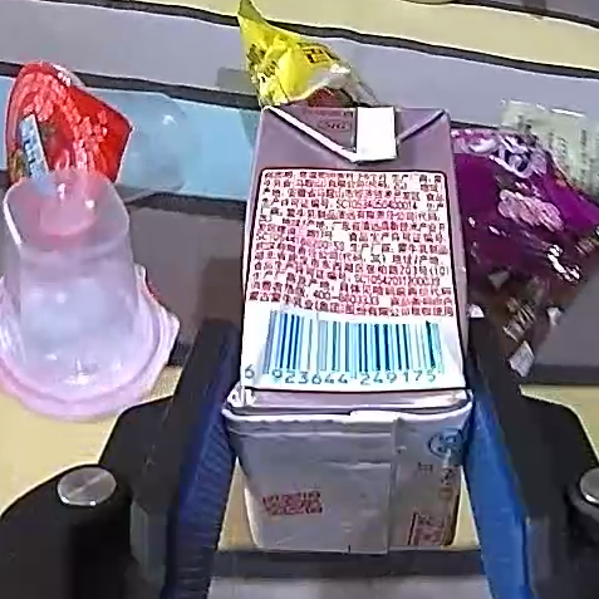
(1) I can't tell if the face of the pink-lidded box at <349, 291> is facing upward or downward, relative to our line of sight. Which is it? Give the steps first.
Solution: Normal (right, down, forward): (-0.03, -0.56, -0.83)
Result: upward
